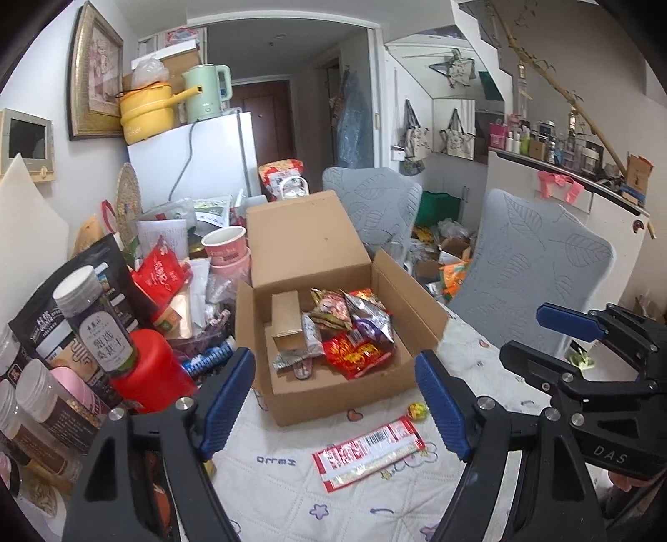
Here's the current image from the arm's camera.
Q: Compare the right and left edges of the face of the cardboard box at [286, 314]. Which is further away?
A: The left edge
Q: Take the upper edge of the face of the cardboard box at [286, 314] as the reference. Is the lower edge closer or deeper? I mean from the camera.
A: Closer
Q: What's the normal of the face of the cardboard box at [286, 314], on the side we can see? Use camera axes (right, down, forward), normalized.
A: [-0.14, -0.83, -0.53]
